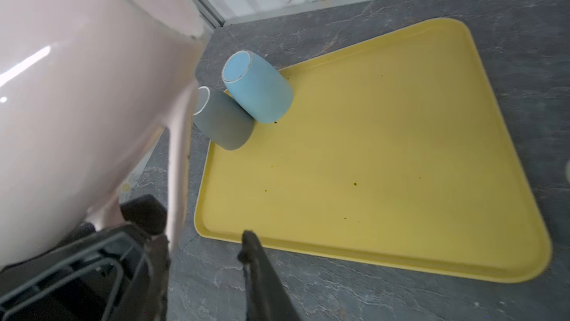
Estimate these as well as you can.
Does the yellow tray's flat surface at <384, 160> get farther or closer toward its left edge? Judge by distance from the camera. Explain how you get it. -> Normal (right, down, forward): (-0.46, -0.35, -0.82)
Result: Farther.
